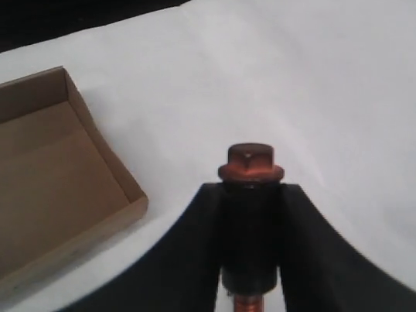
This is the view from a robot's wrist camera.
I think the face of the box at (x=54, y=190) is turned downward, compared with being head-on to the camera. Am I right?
no

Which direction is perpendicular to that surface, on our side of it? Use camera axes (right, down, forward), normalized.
[0.26, -0.44, -0.86]

